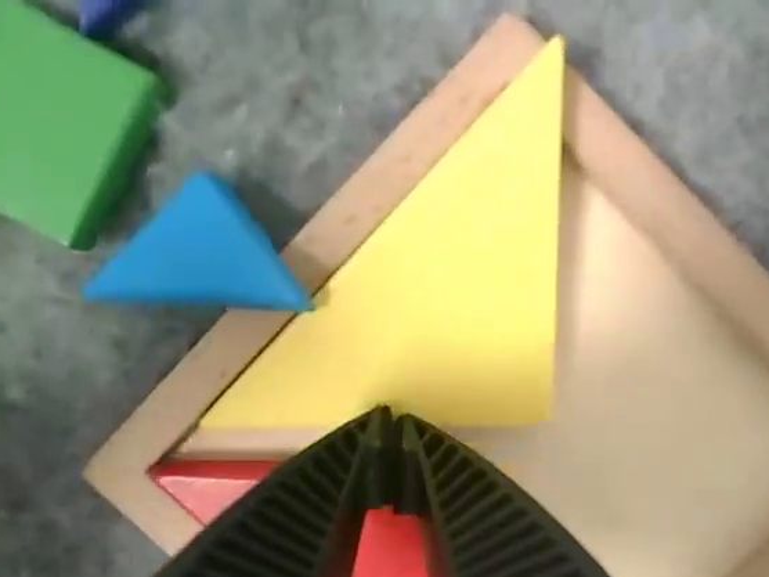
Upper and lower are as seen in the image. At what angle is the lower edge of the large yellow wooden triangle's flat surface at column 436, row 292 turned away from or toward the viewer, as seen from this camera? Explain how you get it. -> Normal (right, down, forward): (-0.11, 0.10, -0.99)
Result: 6° away
